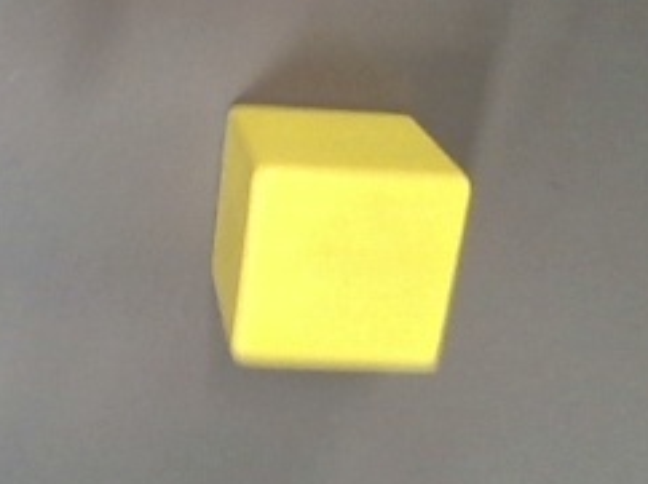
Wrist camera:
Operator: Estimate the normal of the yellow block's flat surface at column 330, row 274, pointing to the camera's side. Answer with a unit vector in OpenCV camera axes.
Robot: [0.20, 0.39, -0.90]
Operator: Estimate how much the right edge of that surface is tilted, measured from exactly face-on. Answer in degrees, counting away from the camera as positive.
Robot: 13
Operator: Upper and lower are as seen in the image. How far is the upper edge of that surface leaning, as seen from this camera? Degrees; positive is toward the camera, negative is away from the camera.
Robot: 25
